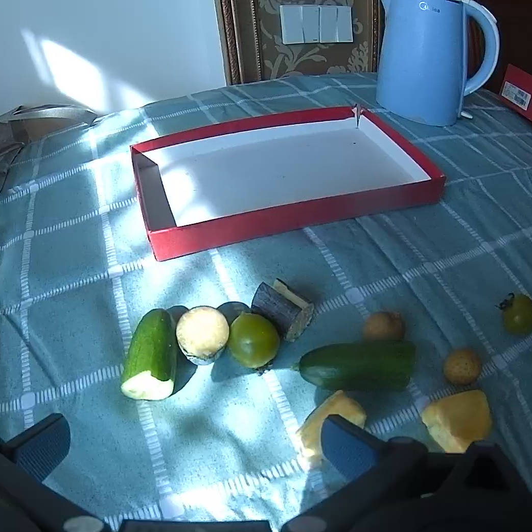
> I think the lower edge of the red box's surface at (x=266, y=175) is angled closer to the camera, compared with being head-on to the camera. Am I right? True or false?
true
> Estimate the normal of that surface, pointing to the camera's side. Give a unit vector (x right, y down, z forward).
x=0.01, y=-0.68, z=-0.73
